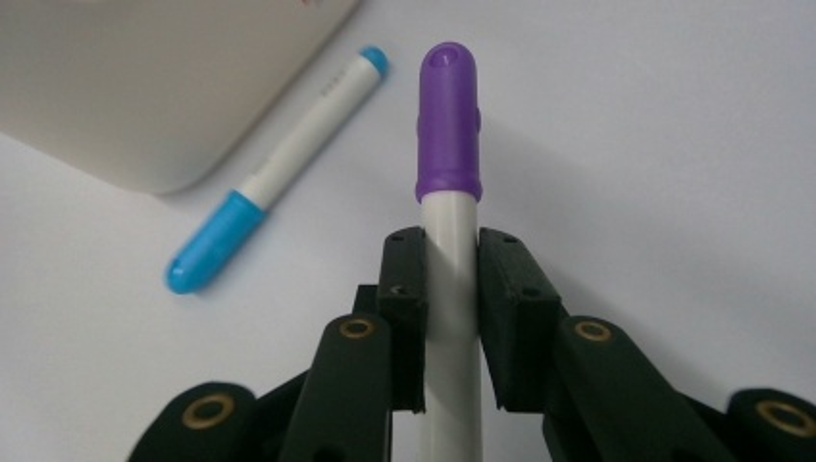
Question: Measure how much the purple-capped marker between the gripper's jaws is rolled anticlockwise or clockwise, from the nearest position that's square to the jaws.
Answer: Anticlockwise by 1 deg.

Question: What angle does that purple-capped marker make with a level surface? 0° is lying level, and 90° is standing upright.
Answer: 8 deg.

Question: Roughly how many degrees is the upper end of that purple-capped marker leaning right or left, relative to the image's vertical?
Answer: Left by 2 deg.

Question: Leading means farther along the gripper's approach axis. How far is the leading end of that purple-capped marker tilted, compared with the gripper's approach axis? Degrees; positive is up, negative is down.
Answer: 61

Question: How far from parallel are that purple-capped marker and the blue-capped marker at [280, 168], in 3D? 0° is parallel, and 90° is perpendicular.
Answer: 38 deg.

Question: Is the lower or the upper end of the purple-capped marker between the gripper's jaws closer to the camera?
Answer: The lower end.

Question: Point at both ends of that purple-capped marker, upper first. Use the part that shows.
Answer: [446, 43] and [450, 200]

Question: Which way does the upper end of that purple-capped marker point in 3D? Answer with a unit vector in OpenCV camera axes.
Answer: x=-0.01, y=-0.98, z=0.20

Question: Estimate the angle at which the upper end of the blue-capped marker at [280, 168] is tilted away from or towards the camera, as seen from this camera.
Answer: Away from the camera by 6 deg.

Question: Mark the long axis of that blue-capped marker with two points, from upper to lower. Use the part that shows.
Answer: [381, 52] and [173, 291]

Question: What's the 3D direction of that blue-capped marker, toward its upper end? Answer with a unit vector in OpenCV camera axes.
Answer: x=0.61, y=-0.78, z=0.17

